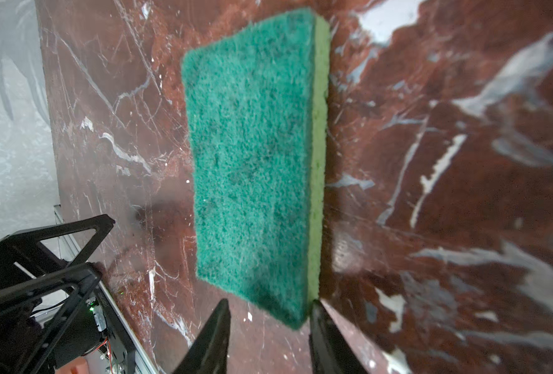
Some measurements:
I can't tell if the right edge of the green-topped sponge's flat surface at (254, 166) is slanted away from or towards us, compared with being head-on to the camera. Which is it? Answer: Towards.
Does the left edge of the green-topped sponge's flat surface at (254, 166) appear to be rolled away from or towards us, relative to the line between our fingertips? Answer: Away.
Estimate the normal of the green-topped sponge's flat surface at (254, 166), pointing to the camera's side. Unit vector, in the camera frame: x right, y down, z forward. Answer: x=-0.53, y=0.15, z=-0.83
